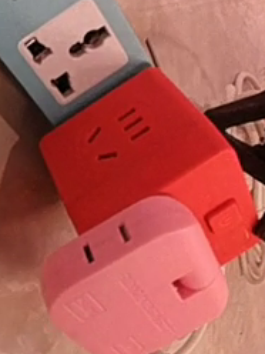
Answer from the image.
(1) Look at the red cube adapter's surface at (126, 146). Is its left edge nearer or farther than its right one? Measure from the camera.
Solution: Farther
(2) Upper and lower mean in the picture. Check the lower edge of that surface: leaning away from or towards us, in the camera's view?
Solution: Towards
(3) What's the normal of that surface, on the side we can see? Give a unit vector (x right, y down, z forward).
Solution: x=-0.38, y=-0.58, z=-0.72
